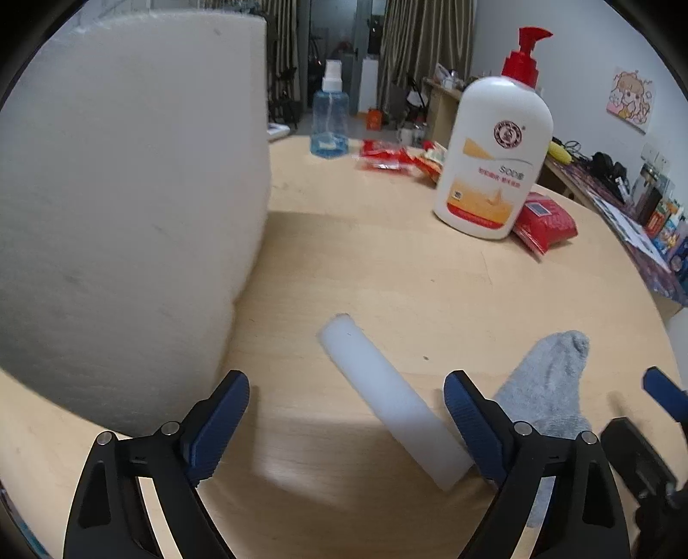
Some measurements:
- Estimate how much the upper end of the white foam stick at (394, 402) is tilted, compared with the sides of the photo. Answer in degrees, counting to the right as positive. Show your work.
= Ends: upper (329, 321); lower (461, 479)
Result: -40
